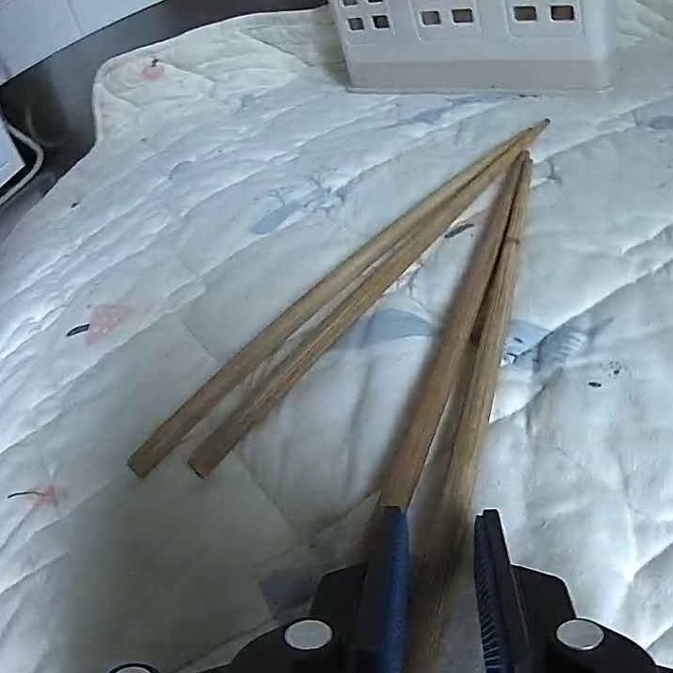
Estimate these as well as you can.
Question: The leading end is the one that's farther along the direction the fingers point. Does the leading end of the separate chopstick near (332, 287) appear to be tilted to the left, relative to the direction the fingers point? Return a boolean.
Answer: False

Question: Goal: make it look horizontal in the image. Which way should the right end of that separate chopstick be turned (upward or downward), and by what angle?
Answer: Turn it down by 40 degrees

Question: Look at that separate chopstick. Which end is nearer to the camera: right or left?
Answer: Left

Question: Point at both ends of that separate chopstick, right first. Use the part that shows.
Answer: (547, 121) and (131, 468)

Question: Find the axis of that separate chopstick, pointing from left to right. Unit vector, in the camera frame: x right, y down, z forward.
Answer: [0.69, -0.62, 0.37]

